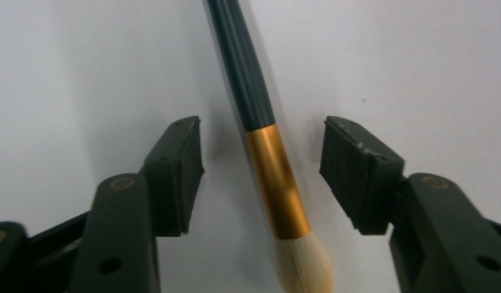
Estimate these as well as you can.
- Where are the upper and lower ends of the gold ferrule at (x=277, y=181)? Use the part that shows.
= (x=261, y=128) and (x=294, y=238)
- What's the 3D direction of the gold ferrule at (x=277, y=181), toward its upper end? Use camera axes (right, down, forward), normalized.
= x=-0.29, y=-0.95, z=-0.09
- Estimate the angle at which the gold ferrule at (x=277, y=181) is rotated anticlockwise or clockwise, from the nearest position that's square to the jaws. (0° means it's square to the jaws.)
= Anticlockwise by 17 deg
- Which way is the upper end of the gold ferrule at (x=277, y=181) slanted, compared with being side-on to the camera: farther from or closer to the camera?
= Closer
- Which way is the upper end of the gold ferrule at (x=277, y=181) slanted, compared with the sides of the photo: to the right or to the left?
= Left
